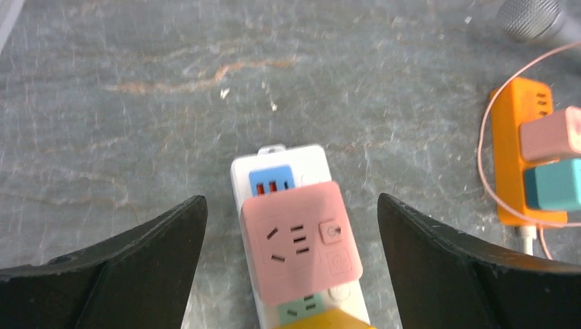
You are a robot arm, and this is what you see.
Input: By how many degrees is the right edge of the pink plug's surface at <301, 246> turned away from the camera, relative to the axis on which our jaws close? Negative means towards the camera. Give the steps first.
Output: Normal (right, down, forward): (0.17, -0.29, -0.94)
Line between the fingertips: (1.00, -0.01, -0.01)
Result: 11
